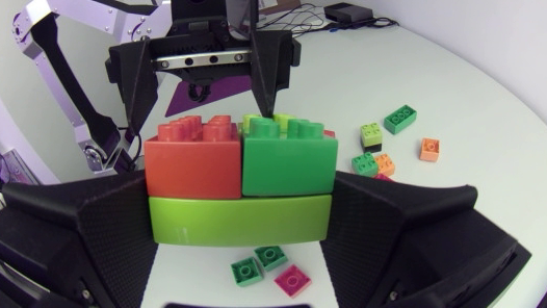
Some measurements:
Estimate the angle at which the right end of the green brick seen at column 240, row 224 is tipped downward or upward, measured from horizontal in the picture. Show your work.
Ends: right column 332, row 216; left column 148, row 219
Result: 1 deg up
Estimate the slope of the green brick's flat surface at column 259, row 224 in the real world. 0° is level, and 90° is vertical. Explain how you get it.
Normal (right, down, forward): [0.18, 0.31, -0.93]
Up: [-0.24, -0.68, -0.69]
Result: 67 deg
